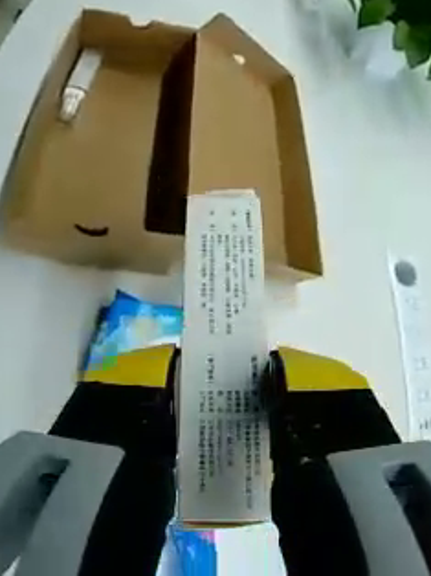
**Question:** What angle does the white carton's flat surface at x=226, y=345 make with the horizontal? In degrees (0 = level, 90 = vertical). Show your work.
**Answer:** Normal (right, down, forward): [0.03, -0.35, -0.94]
Up: [0.30, -0.29, -0.91]
Result: 16 deg

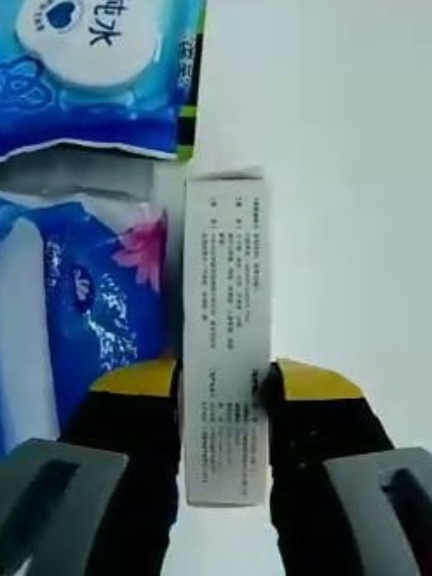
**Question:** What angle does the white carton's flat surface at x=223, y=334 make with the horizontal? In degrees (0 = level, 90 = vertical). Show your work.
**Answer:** Normal (right, down, forward): [0.00, -0.04, -1.00]
Up: [0.17, 0.06, -0.98]
Result: 12 deg

